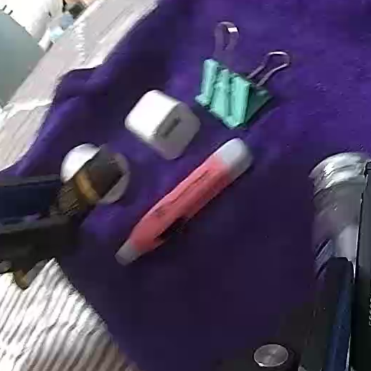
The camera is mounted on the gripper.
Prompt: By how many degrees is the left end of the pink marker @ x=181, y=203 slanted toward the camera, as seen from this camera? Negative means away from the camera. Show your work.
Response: Ends: left x=119, y=261; right x=246, y=146
Axis, right to left (right, down, forward): [-0.75, 0.64, 0.15]
Result: -11

